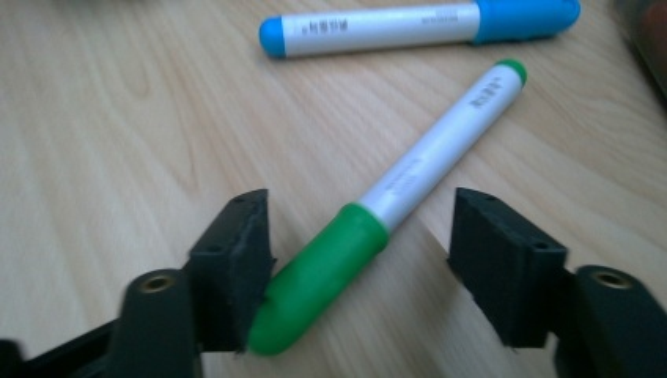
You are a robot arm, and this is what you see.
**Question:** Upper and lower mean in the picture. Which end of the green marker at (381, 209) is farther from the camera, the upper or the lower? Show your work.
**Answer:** Ends: upper (519, 63); lower (249, 347)
Axis, lower to upper (right, down, forward): (0.69, -0.66, 0.31)
Result: Upper

